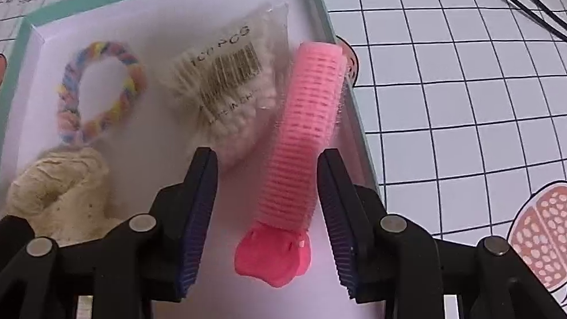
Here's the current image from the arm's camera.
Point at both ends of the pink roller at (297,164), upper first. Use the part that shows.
(325,42) and (265,284)
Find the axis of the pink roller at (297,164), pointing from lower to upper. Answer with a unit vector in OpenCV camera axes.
[0.24, -0.97, 0.10]
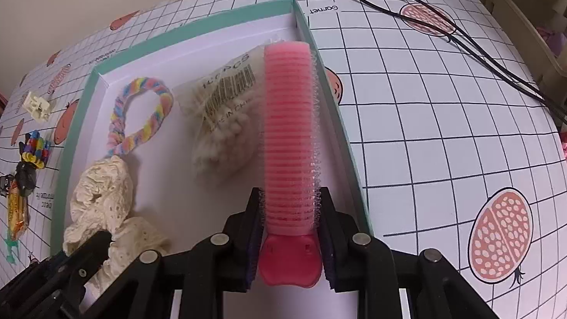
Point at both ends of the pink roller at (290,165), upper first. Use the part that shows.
(288,42) and (291,287)
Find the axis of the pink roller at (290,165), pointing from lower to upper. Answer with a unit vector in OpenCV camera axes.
[-0.01, -1.00, -0.02]
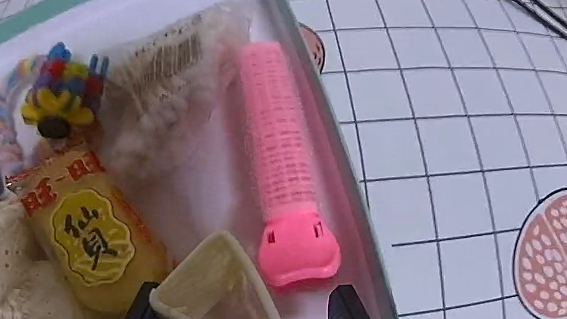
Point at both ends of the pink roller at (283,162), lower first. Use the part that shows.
(303,283) and (260,42)
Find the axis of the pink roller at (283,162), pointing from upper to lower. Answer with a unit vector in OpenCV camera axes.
[0.16, 0.88, -0.45]
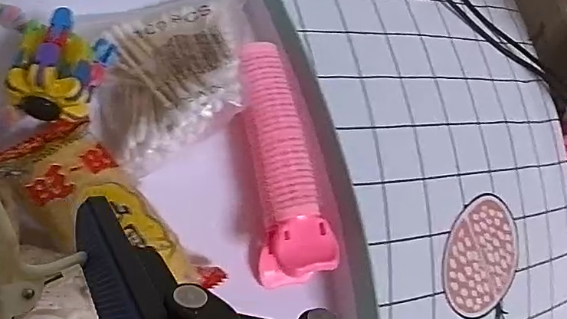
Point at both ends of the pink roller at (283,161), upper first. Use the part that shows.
(253,42) and (300,282)
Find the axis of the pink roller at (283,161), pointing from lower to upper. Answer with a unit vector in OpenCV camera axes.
[-0.22, -0.92, 0.34]
